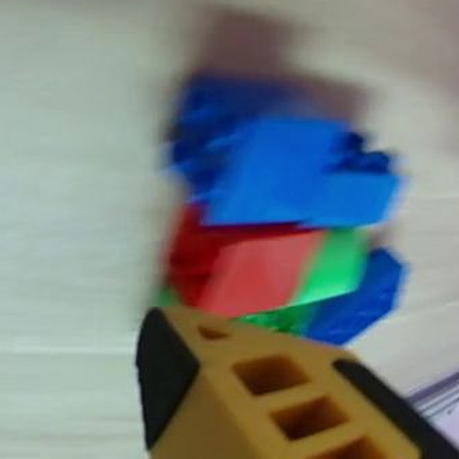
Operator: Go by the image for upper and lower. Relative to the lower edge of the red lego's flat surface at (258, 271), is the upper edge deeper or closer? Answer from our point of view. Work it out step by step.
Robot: Normal (right, down, forward): (0.48, 0.57, -0.67)
Result: Closer.
